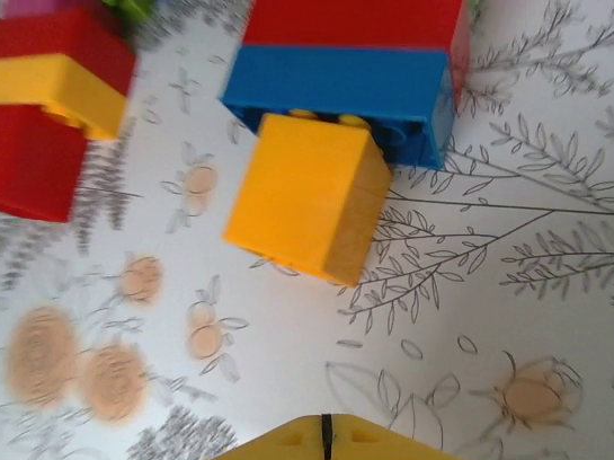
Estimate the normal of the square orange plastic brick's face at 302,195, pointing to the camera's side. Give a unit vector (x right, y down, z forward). (-0.34, -0.28, -0.90)
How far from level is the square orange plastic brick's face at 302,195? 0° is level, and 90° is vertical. 2°
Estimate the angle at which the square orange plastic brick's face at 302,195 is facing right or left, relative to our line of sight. left by 22°
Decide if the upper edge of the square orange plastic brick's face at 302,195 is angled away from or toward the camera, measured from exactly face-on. away from the camera
